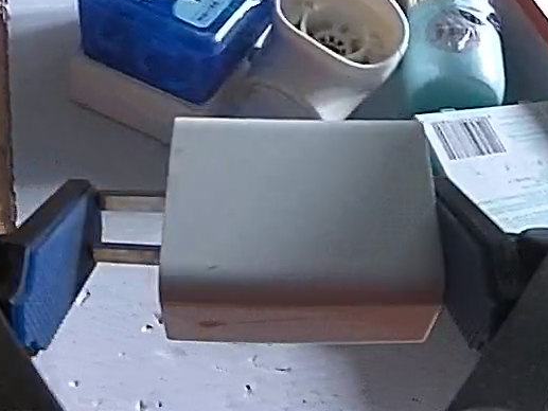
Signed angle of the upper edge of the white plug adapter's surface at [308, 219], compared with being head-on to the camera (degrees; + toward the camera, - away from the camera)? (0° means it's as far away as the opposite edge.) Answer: -30
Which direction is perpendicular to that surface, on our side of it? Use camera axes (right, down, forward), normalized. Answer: [-0.02, -0.51, -0.86]
